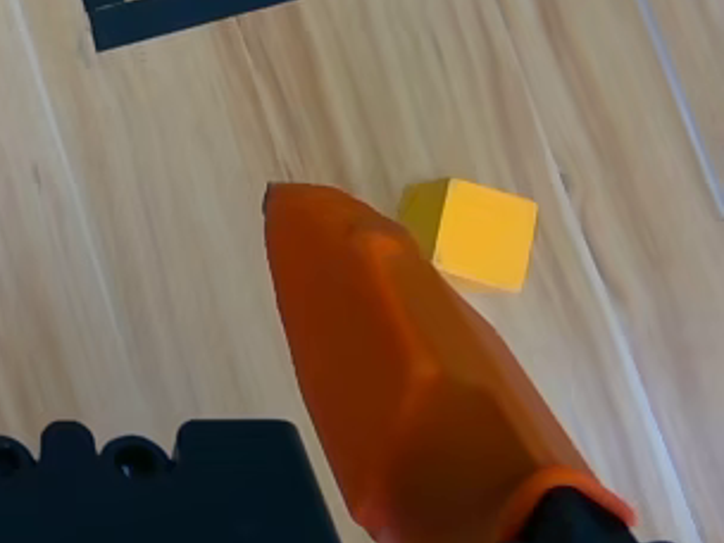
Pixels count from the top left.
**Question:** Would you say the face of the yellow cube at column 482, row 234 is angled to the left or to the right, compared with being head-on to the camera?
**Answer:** to the right

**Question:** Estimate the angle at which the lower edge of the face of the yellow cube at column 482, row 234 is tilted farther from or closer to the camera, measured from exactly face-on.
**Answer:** 4 degrees closer to the camera

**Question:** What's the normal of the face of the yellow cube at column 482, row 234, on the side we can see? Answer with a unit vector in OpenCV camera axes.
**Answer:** (0.39, -0.02, -0.92)

